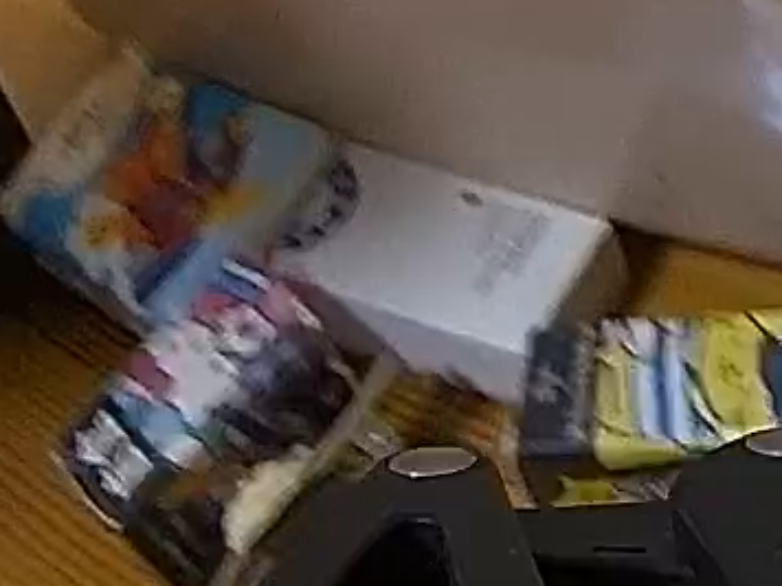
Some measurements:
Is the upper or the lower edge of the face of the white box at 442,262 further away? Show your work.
Normal (right, down, forward): (-0.35, -0.62, -0.70)
Result: upper
